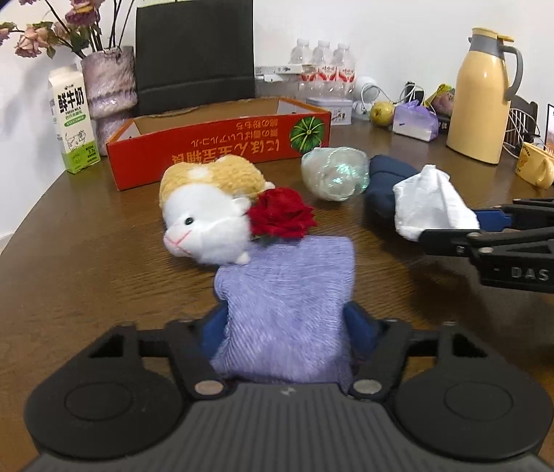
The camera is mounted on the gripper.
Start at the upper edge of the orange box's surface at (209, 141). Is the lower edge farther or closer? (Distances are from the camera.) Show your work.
Normal (right, down, forward): [0.34, 0.58, -0.74]
Result: farther
